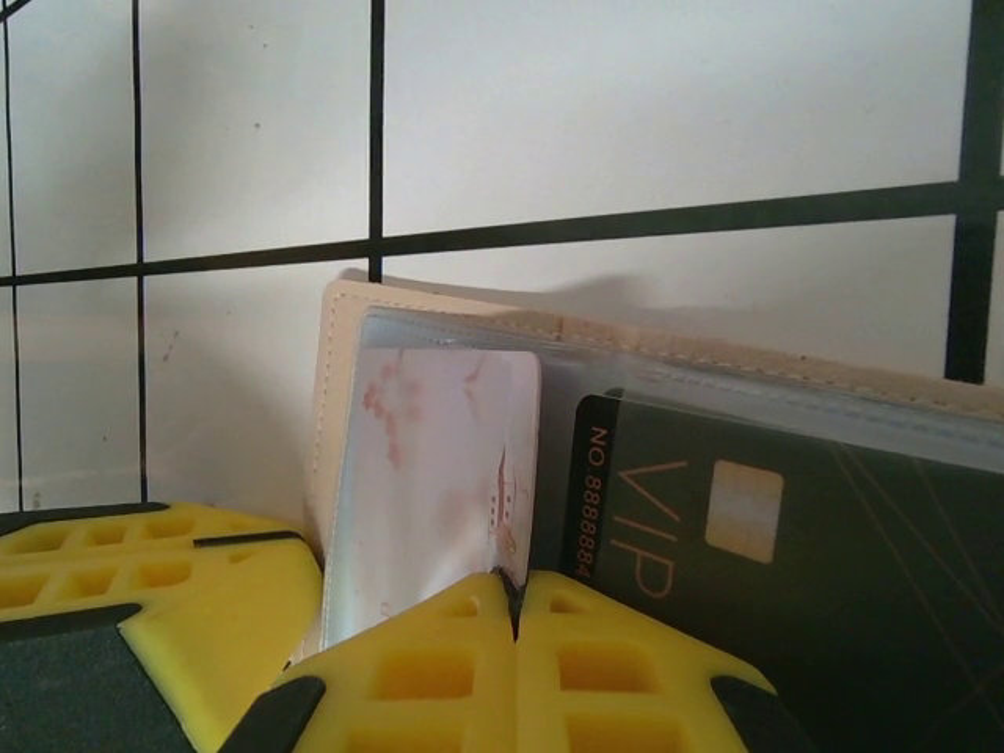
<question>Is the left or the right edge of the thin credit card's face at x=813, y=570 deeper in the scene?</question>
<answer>The left edge.</answer>
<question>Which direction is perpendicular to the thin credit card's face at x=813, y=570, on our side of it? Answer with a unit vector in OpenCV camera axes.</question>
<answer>(-0.59, -0.01, -0.80)</answer>
